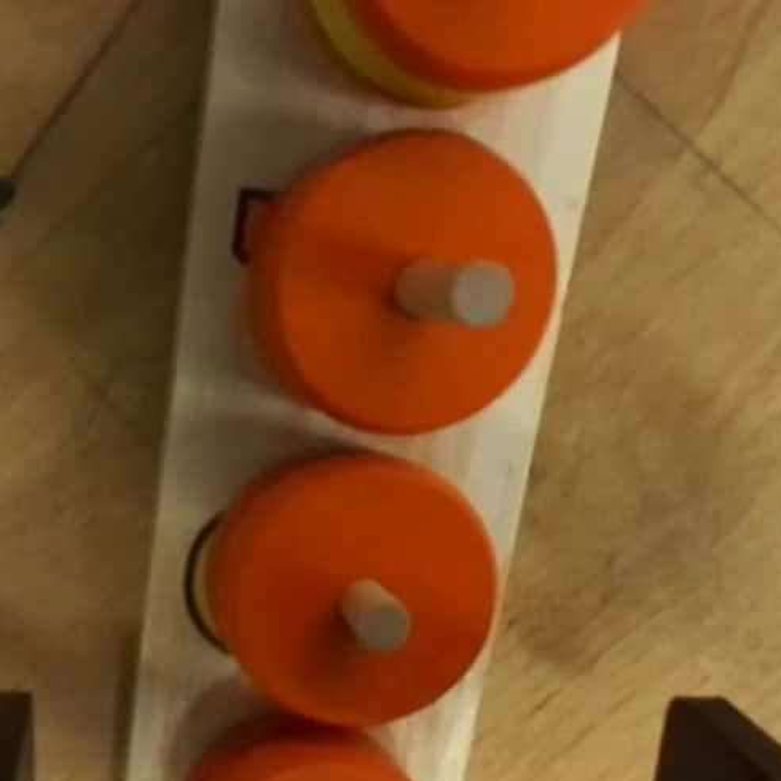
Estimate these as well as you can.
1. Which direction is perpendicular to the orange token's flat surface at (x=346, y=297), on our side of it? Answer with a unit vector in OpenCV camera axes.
[0.24, 0.12, -0.96]
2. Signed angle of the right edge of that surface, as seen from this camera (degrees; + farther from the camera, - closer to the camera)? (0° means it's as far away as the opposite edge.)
12
